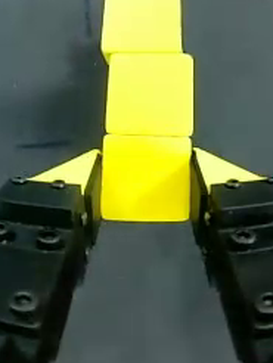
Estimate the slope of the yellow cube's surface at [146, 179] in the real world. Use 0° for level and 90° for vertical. 6 degrees
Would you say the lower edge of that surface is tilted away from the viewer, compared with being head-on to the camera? yes
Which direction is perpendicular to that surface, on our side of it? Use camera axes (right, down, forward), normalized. (-0.02, 0.18, -0.98)
